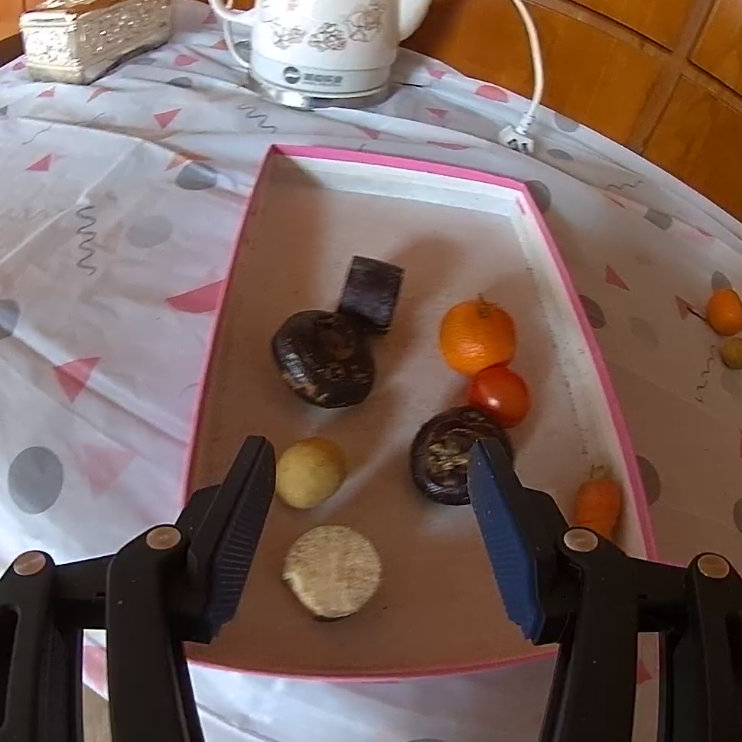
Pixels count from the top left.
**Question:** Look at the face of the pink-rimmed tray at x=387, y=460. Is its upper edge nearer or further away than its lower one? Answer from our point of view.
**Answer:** further away

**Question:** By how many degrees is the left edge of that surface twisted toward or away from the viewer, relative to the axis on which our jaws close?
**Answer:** toward by 10 degrees

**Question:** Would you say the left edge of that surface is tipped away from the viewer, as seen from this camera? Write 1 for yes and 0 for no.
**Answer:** 0

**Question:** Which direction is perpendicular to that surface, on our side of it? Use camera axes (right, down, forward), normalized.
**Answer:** x=0.18, y=-0.56, z=-0.81

